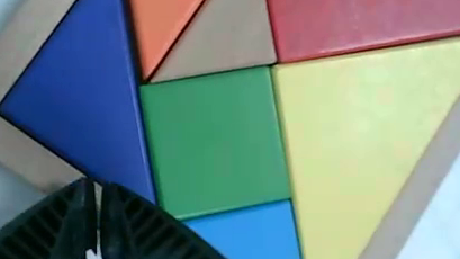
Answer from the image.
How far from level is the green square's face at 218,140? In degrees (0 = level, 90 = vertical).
2°
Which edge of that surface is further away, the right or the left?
right
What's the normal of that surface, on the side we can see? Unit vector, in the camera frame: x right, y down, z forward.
[0.28, -0.05, -0.96]
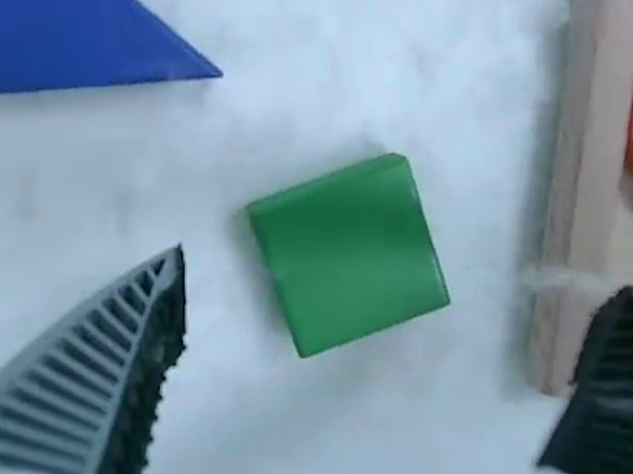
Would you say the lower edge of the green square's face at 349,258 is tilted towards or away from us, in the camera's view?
away
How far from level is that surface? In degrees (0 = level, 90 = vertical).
1°
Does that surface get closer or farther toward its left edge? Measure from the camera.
closer
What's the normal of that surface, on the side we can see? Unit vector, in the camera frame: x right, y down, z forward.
[0.22, 0.25, -0.94]
